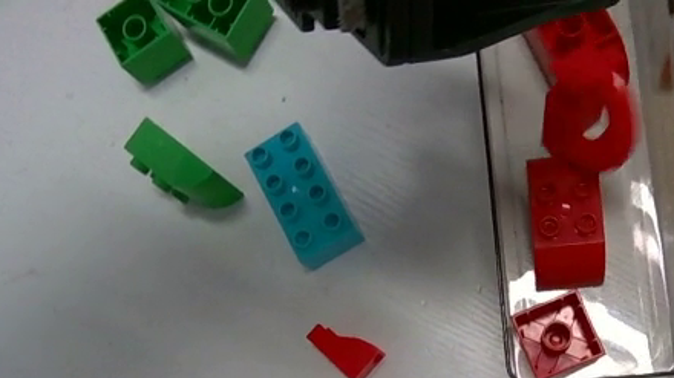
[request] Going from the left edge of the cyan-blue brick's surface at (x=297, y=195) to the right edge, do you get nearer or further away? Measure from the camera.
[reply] nearer
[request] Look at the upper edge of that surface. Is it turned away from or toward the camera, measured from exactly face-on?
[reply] away from the camera
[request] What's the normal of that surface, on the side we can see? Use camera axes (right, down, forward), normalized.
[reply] (-0.31, -0.35, -0.88)
